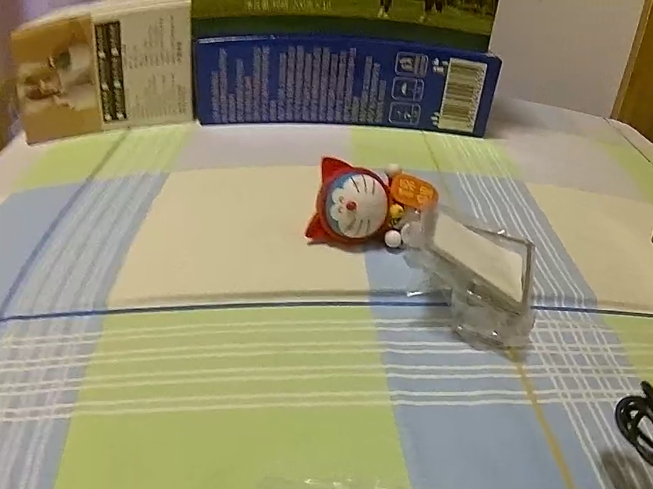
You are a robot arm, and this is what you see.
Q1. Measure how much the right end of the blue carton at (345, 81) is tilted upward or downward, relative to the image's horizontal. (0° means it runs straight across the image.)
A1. 4° down

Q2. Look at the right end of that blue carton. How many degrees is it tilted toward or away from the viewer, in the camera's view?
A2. 5° away

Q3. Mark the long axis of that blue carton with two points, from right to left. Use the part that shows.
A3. (496, 100) and (192, 81)

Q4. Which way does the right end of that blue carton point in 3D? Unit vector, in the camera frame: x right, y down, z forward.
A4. (1.00, 0.04, 0.06)

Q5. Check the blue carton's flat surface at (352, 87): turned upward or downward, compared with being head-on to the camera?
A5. down

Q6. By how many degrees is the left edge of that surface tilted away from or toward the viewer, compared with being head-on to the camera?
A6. 4° toward

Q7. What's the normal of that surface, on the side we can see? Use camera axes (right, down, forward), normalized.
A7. (0.03, 0.52, -0.85)

